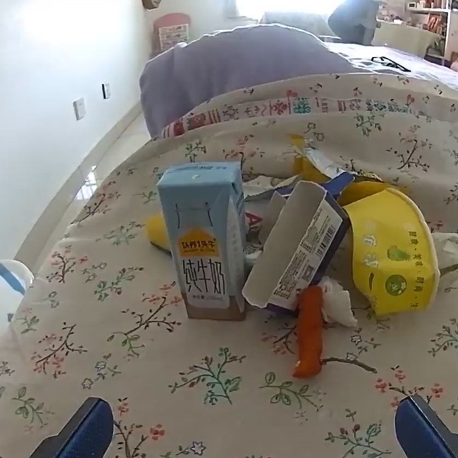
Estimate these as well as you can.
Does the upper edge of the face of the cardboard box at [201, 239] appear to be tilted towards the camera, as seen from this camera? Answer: Yep
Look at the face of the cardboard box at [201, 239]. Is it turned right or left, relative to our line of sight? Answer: Left
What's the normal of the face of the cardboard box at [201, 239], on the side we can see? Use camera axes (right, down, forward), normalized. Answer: x=-0.13, y=0.55, z=-0.82
